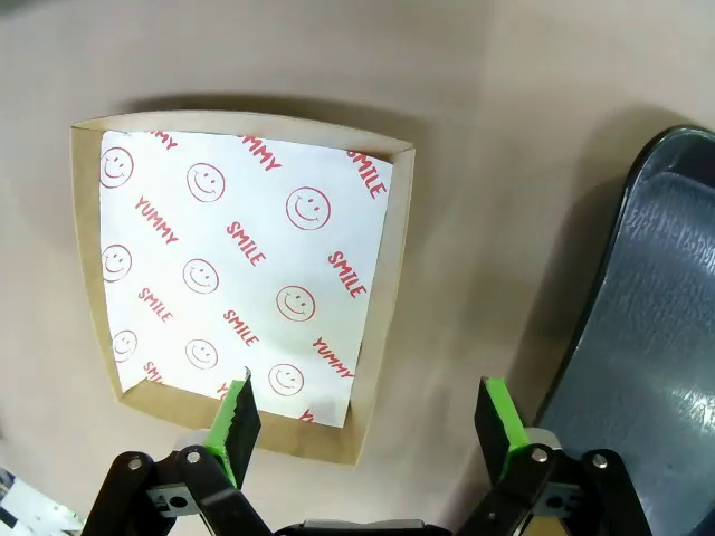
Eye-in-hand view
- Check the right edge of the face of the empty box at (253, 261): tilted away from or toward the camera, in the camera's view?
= Toward the camera.
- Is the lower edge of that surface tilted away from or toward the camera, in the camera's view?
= Away from the camera.
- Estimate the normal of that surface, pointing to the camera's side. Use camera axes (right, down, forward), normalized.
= (-0.08, 0.41, -0.91)
